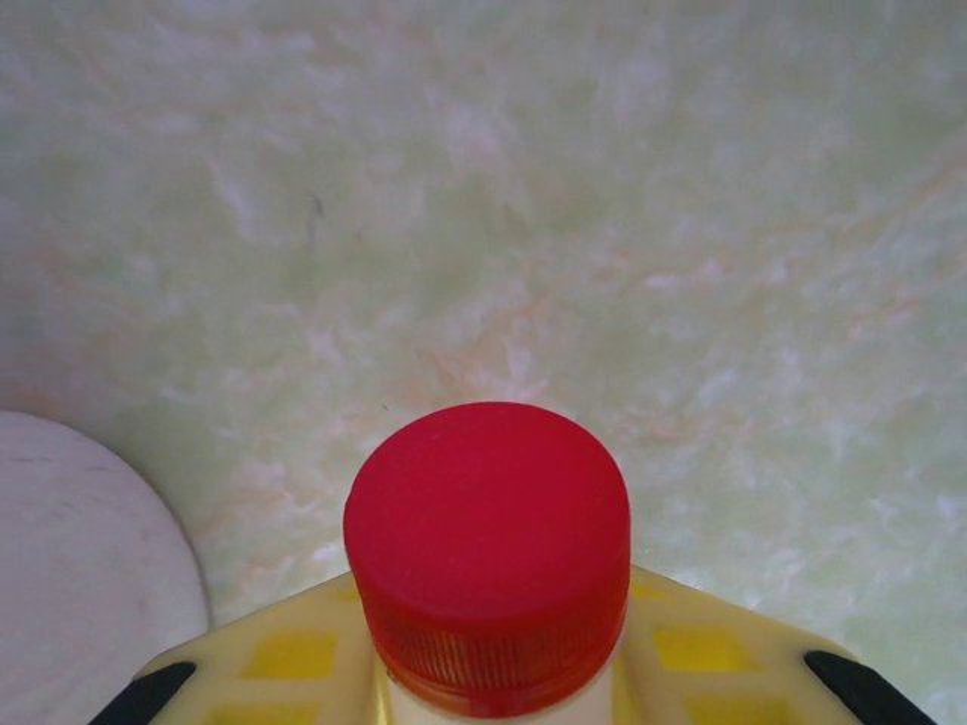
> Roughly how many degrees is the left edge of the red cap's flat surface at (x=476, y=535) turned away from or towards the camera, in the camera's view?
5° away.
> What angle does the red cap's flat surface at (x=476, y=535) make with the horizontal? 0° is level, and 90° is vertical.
56°.
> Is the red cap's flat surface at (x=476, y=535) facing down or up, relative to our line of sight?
Up.
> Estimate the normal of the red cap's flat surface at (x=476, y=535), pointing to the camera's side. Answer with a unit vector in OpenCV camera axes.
[-0.05, -0.80, -0.60]
